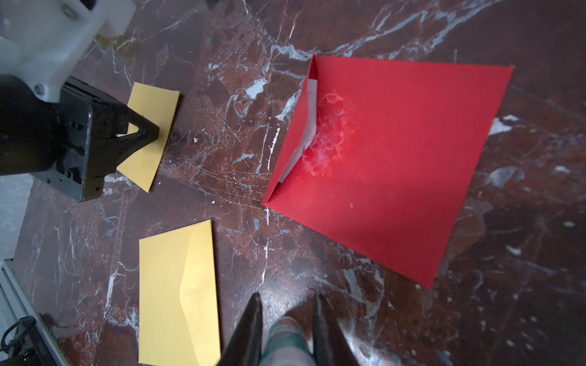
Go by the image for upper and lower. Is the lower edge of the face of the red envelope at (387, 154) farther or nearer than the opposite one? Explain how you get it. Normal (right, down, forward): x=-0.41, y=-0.15, z=-0.90
Result: nearer
